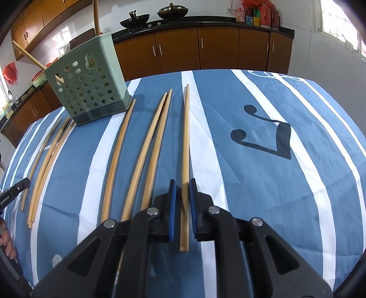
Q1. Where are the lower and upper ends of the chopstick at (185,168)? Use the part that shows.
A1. (183,251) and (187,84)

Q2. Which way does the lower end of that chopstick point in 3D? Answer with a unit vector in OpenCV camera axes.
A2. (-0.03, 0.77, -0.63)

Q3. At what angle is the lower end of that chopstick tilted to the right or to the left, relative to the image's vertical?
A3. to the left by 1 degree

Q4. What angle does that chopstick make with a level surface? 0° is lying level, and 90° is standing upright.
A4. 0 degrees

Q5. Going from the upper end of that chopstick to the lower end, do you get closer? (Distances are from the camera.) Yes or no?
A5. yes

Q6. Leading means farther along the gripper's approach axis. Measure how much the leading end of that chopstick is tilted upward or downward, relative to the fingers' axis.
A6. upward by 36 degrees

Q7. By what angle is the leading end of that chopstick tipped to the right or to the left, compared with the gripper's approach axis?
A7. to the right by 2 degrees

